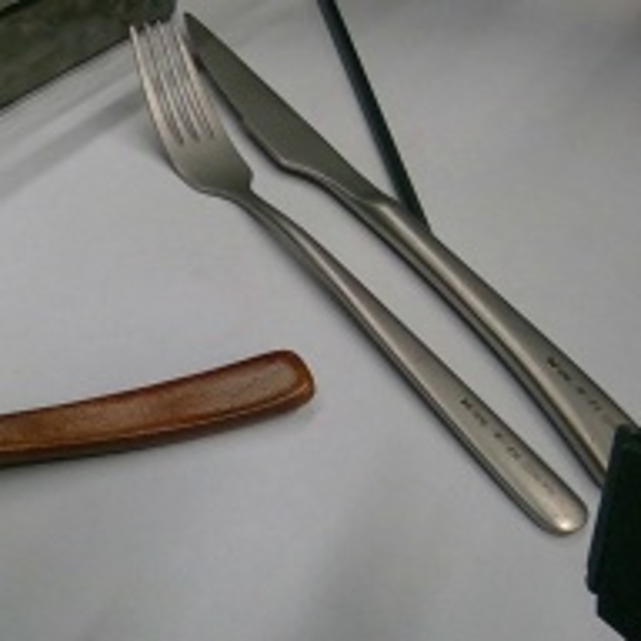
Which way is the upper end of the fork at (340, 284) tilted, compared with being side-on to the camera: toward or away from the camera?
away
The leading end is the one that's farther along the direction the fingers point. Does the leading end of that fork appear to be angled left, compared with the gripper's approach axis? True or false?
true
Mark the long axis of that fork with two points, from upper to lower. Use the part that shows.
(111, 51) and (577, 528)
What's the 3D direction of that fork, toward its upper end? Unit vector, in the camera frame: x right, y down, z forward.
x=-0.61, y=-0.66, z=0.44
